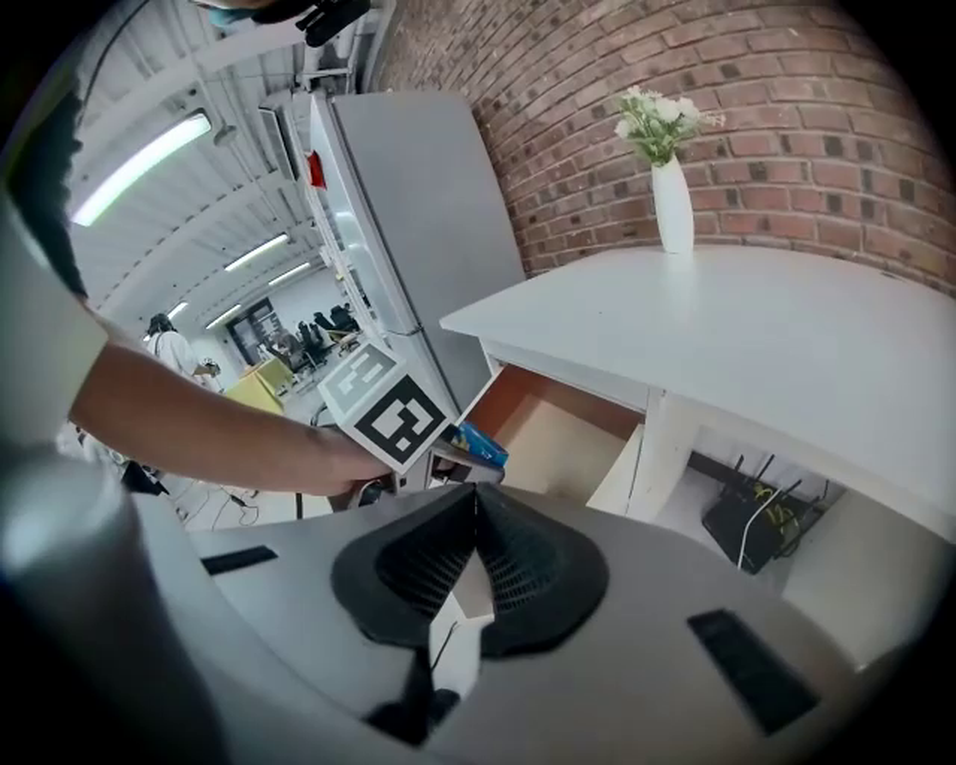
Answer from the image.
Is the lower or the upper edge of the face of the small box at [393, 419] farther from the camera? the lower edge
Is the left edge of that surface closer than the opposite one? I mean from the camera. yes
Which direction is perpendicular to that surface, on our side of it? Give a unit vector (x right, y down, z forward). x=0.50, y=0.15, z=-0.85
